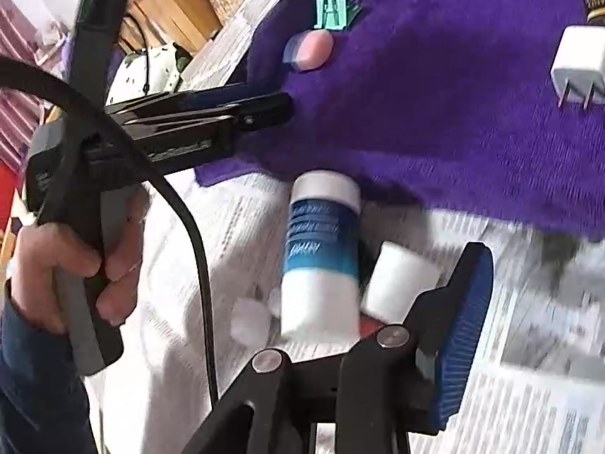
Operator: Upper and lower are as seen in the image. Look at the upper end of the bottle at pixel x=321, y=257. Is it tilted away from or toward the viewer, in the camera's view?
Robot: away from the viewer
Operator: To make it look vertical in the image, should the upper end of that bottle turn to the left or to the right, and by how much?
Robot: turn it to the left by 3°
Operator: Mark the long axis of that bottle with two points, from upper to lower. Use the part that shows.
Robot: x=328, y=171 and x=320, y=343
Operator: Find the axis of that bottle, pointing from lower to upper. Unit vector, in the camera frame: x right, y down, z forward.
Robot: x=0.12, y=-0.91, z=0.39
